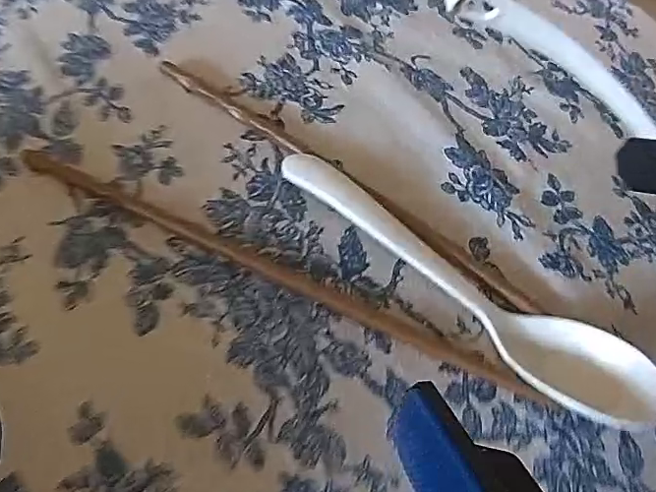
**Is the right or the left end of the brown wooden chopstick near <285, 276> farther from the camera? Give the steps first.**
Ends: left <22, 154>; right <547, 397>
Axis, right to left (right, down, forward): [-0.91, -0.41, 0.08]
Result: left

